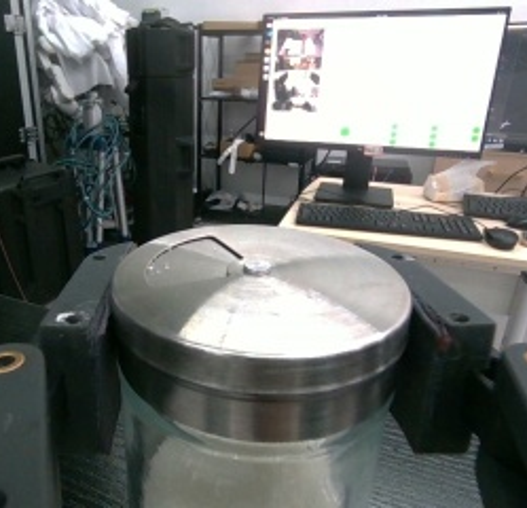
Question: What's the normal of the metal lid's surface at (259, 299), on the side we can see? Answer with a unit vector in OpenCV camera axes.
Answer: [0.08, -0.89, -0.45]

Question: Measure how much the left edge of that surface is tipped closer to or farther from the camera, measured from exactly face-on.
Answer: 8° closer

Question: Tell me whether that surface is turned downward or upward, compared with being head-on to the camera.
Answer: Up

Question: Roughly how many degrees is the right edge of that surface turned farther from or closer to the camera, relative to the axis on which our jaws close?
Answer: 1° farther

